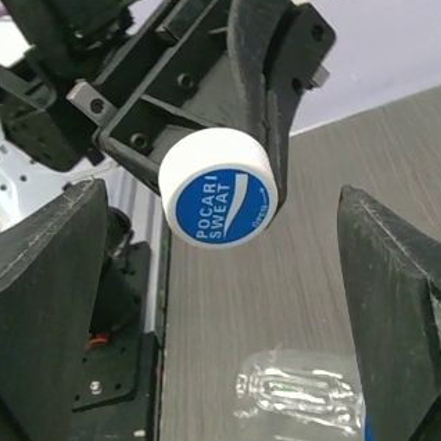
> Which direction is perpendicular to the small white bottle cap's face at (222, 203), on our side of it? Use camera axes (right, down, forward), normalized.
x=0.16, y=0.61, z=-0.78
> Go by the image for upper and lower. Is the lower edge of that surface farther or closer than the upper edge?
farther
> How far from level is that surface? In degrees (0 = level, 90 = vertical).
88 degrees
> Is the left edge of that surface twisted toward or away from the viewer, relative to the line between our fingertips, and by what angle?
toward the viewer by 10 degrees
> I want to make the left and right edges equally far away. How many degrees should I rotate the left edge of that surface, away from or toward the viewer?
turn it away from the viewer by 12 degrees
